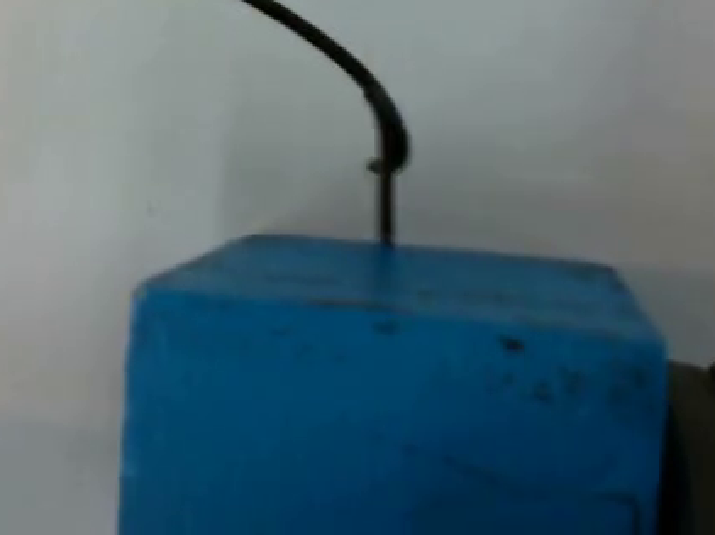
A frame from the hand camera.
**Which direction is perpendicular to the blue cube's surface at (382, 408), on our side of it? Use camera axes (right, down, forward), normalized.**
[-0.11, 0.14, -0.98]

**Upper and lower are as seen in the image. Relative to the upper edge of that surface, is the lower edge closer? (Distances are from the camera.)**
nope

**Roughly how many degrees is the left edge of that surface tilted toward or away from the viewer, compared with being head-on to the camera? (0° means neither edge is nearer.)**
5° away from the viewer

